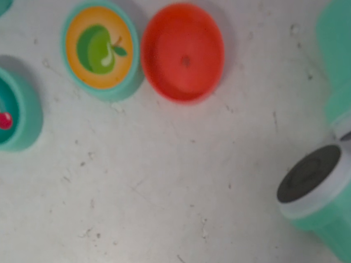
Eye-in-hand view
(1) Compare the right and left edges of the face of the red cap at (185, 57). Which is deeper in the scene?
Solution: The left edge
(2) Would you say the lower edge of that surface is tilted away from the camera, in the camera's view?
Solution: No
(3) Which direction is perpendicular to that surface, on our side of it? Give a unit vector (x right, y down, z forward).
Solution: [-0.22, -0.08, -0.97]
